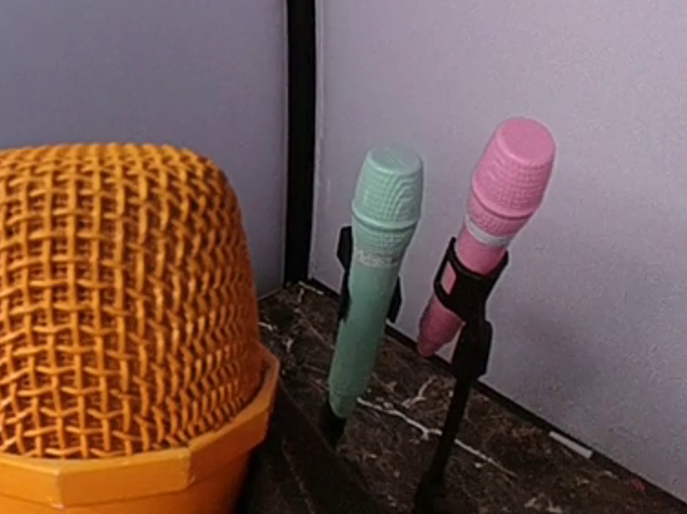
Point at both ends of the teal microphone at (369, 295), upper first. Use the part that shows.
(397, 145) and (329, 443)
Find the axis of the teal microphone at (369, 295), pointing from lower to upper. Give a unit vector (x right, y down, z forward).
x=0.12, y=-0.78, z=-0.61
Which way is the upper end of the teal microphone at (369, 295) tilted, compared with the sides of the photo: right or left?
Right
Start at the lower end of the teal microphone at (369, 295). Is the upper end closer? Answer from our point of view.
Yes
